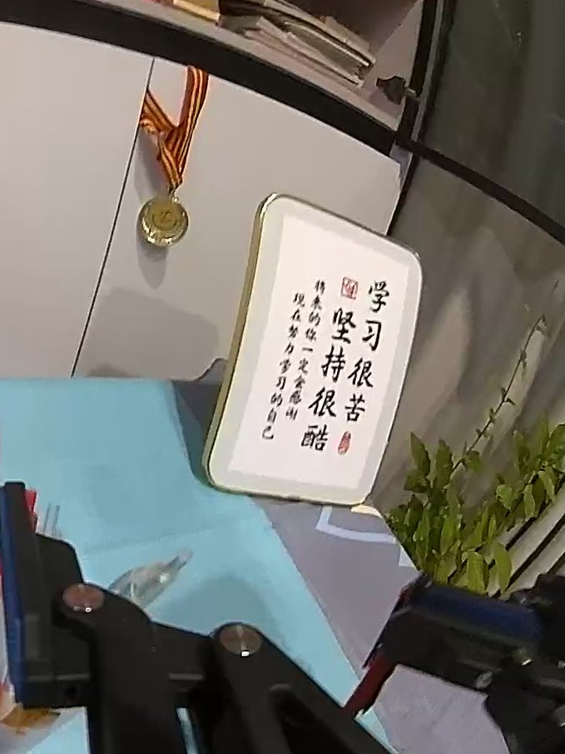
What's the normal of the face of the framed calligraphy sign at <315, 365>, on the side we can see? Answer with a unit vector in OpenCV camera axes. [0.50, 0.17, -0.85]
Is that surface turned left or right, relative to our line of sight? right
